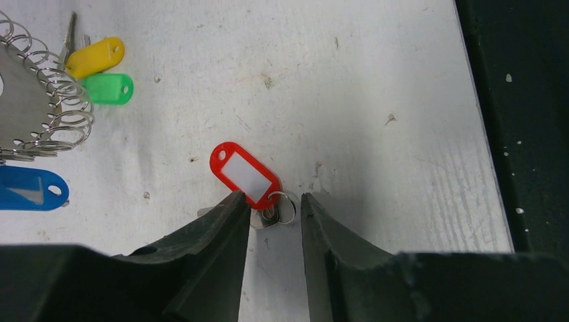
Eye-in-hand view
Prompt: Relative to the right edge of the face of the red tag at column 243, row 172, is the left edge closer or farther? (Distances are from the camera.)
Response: Farther.

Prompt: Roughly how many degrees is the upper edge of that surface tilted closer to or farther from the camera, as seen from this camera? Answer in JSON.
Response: {"direction": "farther", "degrees": 4}

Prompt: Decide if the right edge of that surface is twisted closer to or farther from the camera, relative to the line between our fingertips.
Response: Closer.

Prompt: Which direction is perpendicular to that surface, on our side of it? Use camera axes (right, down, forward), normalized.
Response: (-0.34, -0.09, -0.94)

